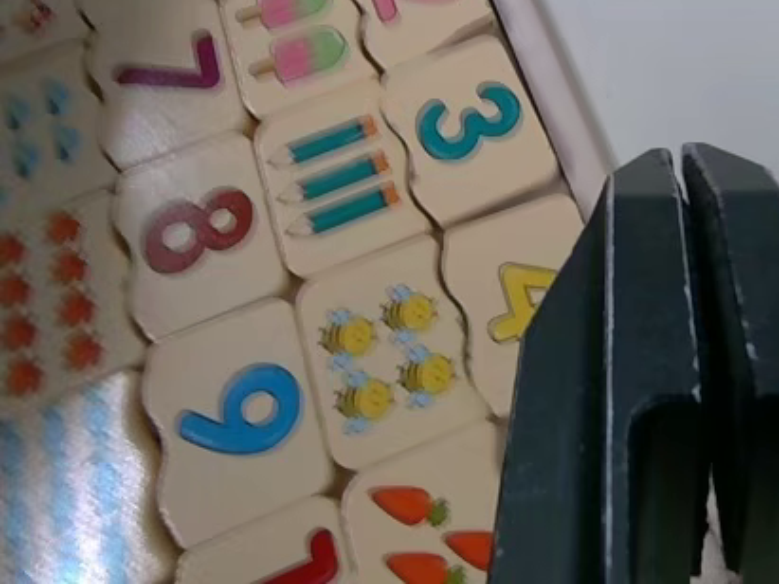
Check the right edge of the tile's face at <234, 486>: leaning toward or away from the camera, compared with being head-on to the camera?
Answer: toward
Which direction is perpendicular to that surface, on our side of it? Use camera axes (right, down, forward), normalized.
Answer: [-0.26, -0.19, -0.95]
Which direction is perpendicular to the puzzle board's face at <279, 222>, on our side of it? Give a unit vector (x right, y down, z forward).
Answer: [-0.26, -0.20, -0.94]
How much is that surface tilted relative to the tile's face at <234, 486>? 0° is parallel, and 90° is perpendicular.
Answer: 1 degree
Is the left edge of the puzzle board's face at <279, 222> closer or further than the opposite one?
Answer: further
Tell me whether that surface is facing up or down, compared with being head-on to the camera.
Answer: up
